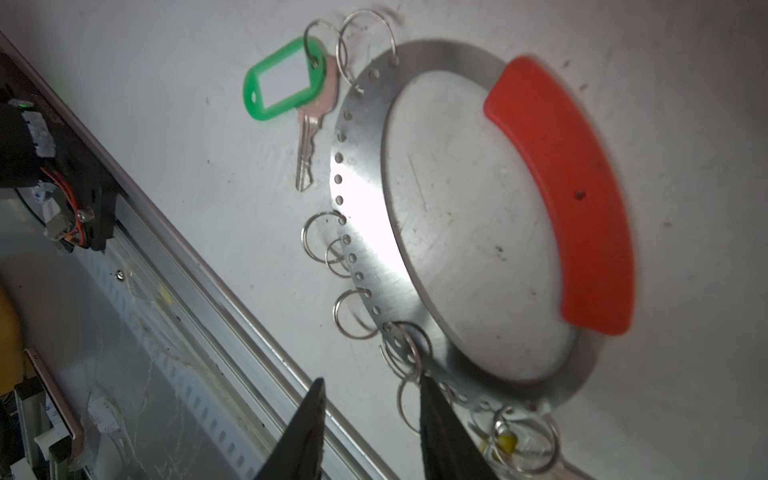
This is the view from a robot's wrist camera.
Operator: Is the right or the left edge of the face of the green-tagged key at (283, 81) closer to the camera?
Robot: Right.
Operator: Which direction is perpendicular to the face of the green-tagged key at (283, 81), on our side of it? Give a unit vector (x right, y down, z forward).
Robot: x=-0.43, y=0.18, z=-0.89
